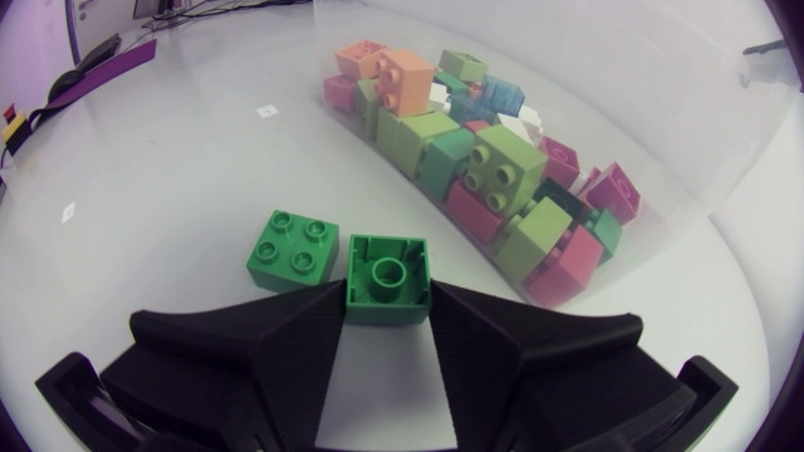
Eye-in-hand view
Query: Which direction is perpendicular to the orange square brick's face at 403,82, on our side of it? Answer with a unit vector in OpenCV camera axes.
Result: x=-0.77, y=0.48, z=-0.42
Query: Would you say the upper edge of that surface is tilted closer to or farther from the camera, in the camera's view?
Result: closer
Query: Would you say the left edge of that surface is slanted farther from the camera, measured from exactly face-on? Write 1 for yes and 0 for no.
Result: 1
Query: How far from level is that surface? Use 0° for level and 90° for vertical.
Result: 85 deg
